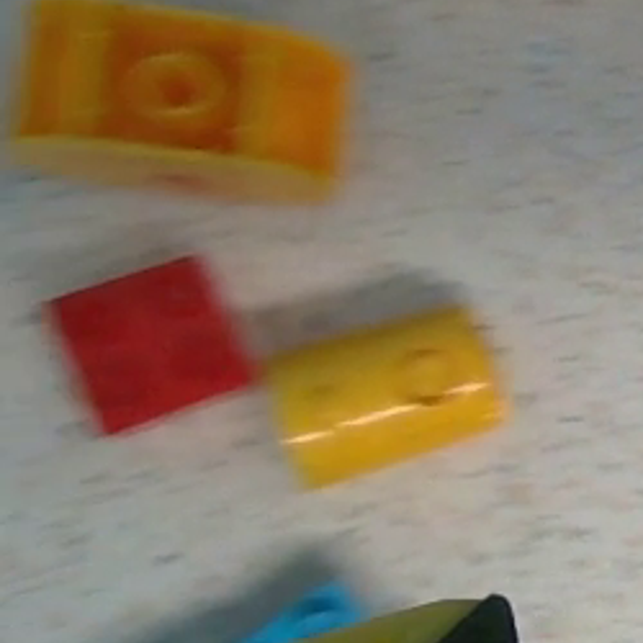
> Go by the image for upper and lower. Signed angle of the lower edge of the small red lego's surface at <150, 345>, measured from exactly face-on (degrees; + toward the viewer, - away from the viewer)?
6
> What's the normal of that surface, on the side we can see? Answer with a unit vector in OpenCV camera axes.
x=0.02, y=-0.12, z=-0.99
